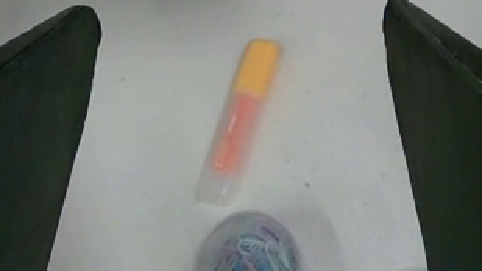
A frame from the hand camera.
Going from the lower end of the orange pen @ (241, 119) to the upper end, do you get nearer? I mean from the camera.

no

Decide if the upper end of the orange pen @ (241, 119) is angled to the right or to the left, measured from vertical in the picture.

right

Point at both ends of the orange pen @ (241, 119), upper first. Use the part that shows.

(268, 40) and (212, 204)

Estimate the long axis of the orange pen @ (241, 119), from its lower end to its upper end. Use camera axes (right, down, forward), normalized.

x=0.32, y=-0.91, z=0.26

